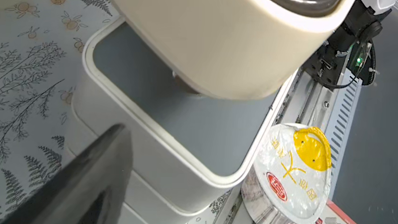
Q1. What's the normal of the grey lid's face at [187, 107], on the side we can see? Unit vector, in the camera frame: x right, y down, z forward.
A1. (0.29, -0.36, -0.89)

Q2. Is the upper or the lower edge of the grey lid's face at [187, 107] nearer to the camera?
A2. The lower edge

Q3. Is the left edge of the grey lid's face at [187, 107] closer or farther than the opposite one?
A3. Closer

